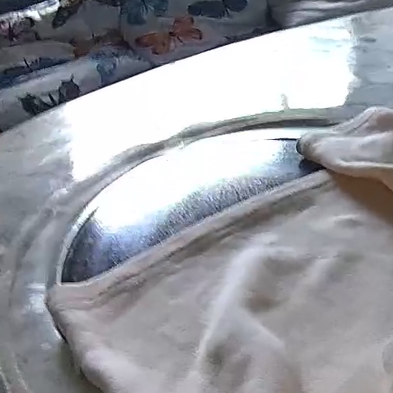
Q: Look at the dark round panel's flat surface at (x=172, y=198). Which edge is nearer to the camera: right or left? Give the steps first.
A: Normal (right, down, forward): x=-0.19, y=-0.84, z=-0.51
Result: the right edge
